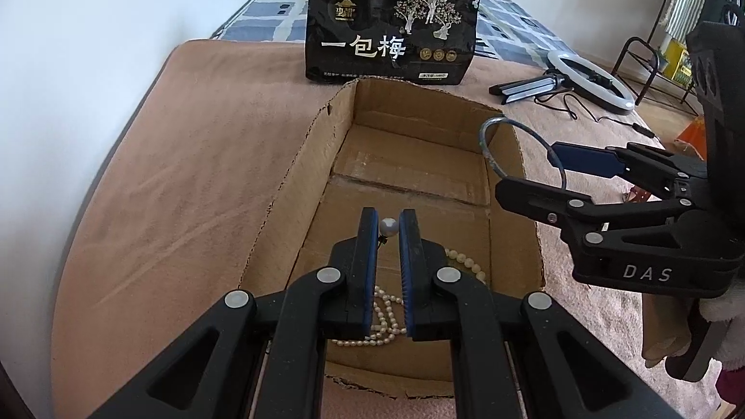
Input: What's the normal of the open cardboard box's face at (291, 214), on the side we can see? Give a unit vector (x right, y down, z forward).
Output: (0.98, 0.09, -0.19)
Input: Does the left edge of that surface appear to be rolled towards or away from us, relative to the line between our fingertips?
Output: Towards us.
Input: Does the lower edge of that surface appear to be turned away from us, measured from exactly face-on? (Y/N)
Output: Y
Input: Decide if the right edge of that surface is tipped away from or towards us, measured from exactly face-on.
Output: Away from us.
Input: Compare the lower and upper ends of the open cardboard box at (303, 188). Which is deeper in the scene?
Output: The upper end.
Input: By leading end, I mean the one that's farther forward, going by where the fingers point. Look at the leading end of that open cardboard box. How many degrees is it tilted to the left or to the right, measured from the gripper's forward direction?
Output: To the right by 11 degrees.
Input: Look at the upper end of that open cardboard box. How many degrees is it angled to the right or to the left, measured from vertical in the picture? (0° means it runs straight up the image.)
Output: To the right by 24 degrees.
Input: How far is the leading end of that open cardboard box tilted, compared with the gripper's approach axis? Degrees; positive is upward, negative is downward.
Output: 26
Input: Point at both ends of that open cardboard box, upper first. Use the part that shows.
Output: (353, 82) and (259, 296)
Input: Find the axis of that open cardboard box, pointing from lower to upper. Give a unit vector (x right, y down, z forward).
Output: (0.19, -0.80, 0.57)
